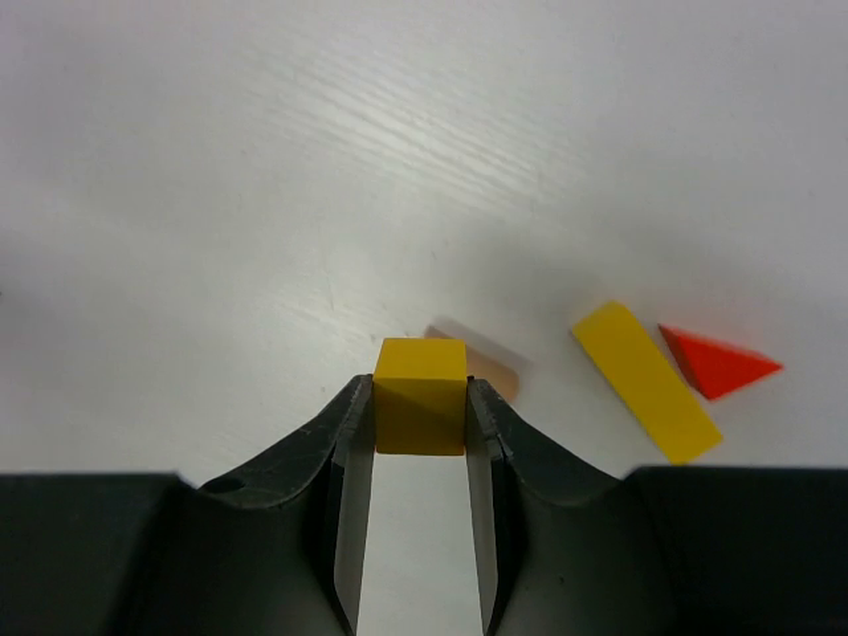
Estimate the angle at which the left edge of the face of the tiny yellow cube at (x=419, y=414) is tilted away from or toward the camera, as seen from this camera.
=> Away by 3 degrees.
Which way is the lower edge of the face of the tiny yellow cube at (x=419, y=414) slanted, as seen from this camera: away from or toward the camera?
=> Away.
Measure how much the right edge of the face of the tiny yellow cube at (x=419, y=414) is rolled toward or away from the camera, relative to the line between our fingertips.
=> Toward by 2 degrees.
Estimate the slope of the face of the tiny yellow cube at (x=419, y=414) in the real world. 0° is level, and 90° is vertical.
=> 12 degrees.
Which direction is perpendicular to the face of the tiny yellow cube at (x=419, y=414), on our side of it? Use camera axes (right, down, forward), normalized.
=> x=-0.04, y=0.36, z=-0.93
